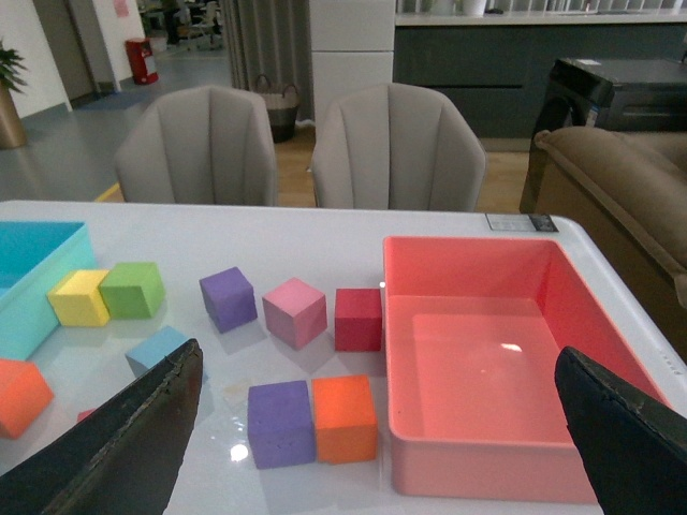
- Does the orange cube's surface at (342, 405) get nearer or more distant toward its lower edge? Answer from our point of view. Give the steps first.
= Normal (right, down, forward): x=-0.03, y=-0.82, z=-0.57
Result: nearer
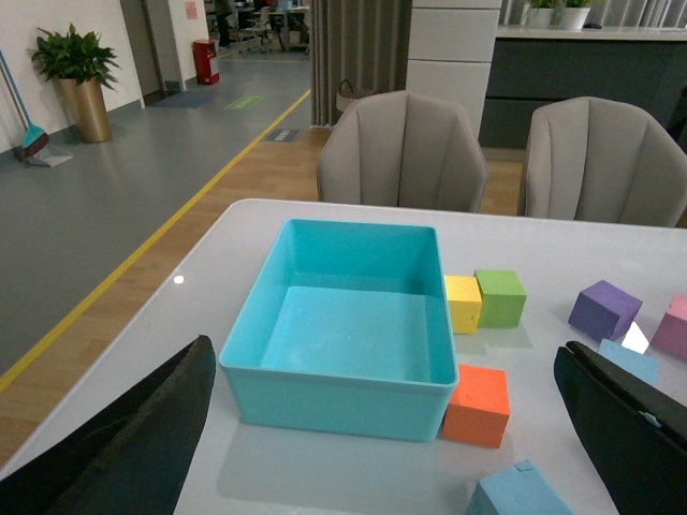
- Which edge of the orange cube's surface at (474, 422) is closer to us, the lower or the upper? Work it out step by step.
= Normal (right, down, forward): x=-0.20, y=0.52, z=-0.83
Result: the upper edge
